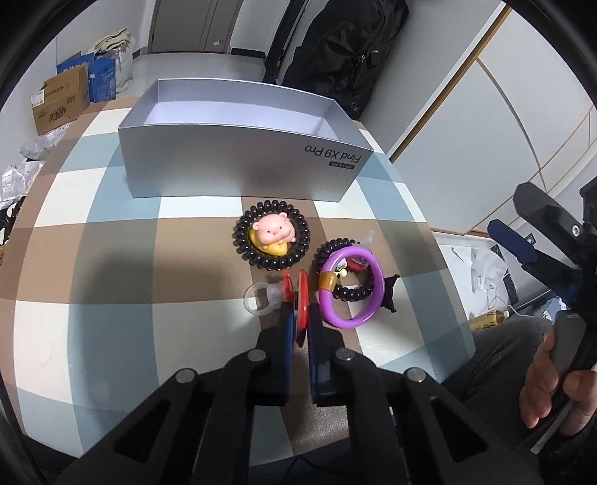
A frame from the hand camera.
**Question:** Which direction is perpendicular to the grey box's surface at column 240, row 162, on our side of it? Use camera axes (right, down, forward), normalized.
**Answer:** (0.21, 0.84, -0.49)

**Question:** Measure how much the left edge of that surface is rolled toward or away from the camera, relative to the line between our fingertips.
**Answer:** 12° toward

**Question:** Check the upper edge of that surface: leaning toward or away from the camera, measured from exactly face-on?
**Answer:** Toward

